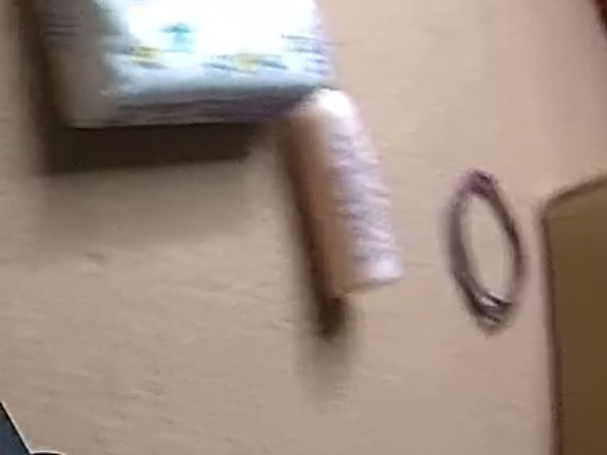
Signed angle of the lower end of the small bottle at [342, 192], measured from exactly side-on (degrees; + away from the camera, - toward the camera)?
-7
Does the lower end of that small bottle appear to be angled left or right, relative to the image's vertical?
right
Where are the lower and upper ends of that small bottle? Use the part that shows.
[365, 292] and [315, 93]
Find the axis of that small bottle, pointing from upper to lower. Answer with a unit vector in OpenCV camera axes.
(0.27, 0.96, -0.10)
